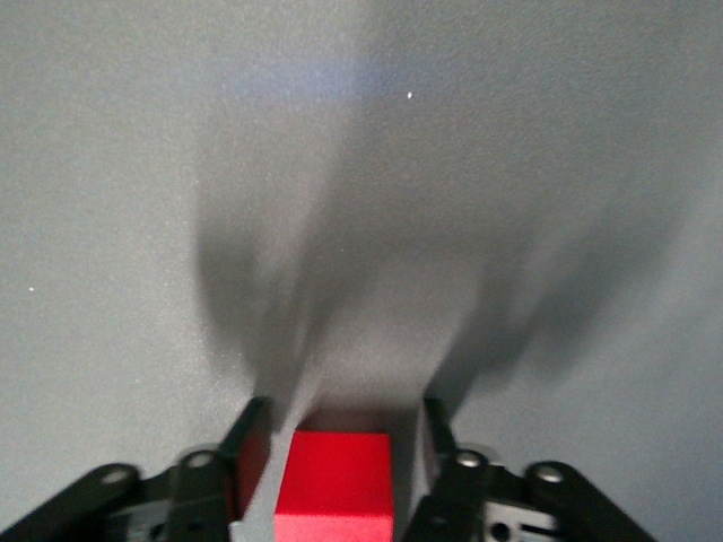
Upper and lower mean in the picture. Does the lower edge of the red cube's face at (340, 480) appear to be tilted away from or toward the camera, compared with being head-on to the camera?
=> Toward
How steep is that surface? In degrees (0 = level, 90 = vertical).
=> 87°
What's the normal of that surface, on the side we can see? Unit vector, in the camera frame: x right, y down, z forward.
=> [0.04, -0.95, -0.30]
